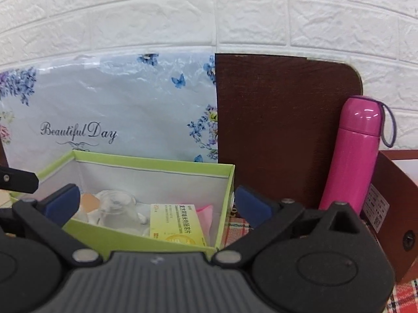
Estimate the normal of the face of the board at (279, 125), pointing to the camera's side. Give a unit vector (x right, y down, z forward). [-0.14, 0.37, -0.92]
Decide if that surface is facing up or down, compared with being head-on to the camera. Down.
